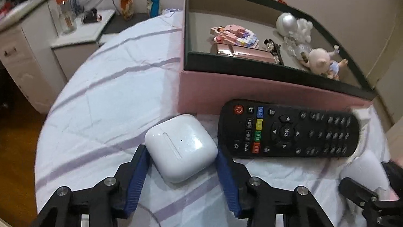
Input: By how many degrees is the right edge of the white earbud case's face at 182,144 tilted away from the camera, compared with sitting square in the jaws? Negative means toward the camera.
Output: 1
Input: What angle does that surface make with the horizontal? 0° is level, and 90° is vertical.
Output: 3 degrees.
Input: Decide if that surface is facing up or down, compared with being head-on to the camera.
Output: Up.
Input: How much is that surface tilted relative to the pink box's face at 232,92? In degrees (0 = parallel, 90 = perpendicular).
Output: 86 degrees.
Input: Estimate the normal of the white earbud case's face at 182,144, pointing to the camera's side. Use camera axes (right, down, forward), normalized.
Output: [0.14, -0.54, -0.83]
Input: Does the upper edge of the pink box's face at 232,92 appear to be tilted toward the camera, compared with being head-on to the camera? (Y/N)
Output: Y
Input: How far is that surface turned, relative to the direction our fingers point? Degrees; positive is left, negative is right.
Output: 3
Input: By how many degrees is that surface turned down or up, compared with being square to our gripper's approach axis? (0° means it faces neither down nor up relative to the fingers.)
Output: 35 degrees down.
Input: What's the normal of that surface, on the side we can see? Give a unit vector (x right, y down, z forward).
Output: [0.03, 0.79, -0.61]
